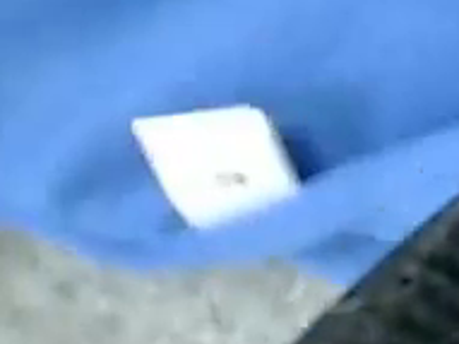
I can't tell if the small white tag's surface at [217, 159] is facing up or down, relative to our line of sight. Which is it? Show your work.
Normal (right, down, forward): [-0.43, 0.37, -0.82]
Result: Down.
